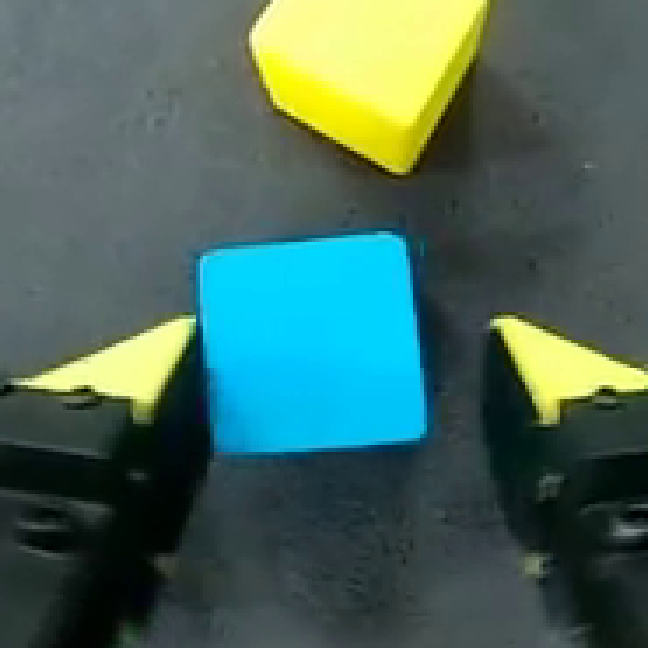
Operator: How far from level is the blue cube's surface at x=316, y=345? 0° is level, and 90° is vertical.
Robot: 2°
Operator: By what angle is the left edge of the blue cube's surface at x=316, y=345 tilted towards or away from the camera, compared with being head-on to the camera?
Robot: 7° away from the camera
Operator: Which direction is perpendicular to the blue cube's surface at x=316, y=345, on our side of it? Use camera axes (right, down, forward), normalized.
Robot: x=-0.11, y=-0.02, z=-0.99
